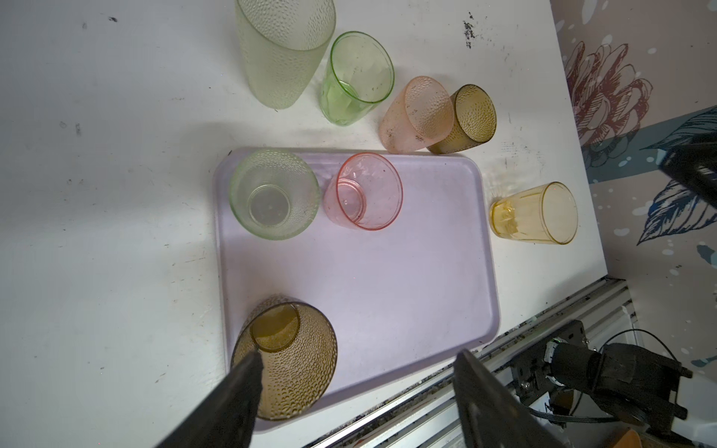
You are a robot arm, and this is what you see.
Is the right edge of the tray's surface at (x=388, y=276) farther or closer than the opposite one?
Farther.
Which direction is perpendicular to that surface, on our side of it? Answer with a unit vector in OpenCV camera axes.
x=0.40, y=-0.08, z=-0.91
